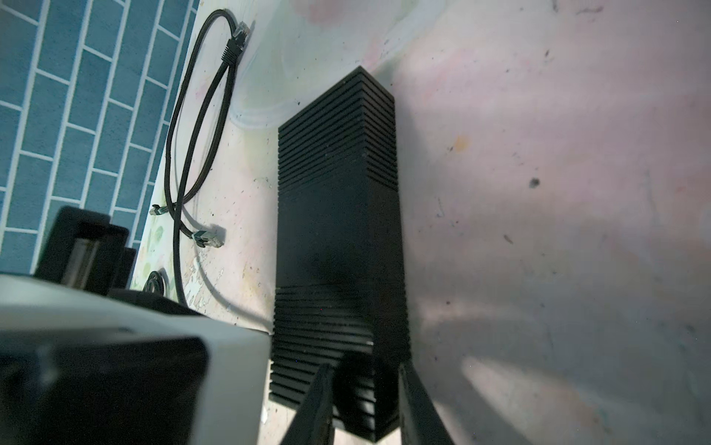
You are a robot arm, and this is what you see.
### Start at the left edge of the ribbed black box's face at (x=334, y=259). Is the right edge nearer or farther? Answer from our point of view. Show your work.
Normal (right, down, forward): (-0.61, -0.18, -0.77)
Result: nearer

